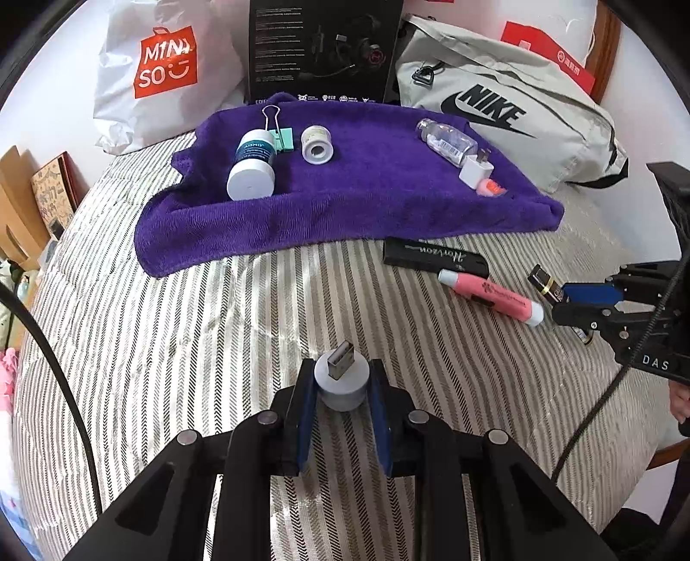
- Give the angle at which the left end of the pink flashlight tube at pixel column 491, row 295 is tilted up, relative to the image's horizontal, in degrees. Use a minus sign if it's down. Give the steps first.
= Ends: left column 438, row 274; right column 543, row 319
Result: 23
